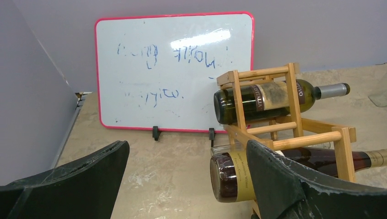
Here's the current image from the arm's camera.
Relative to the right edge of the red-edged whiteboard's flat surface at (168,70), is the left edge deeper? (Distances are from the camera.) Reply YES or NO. YES
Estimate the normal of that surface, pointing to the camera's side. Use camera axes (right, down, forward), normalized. [-0.17, 0.13, -0.98]
